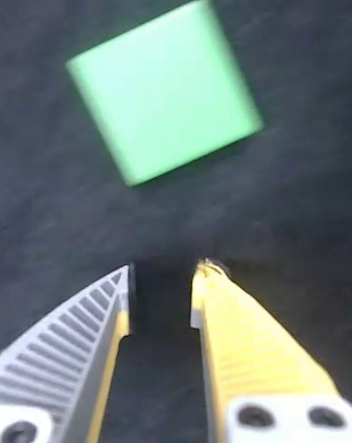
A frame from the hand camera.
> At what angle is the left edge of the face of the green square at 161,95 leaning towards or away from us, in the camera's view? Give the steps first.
Normal (right, down, forward): [0.05, 0.19, -0.98]
Result: 1° towards us
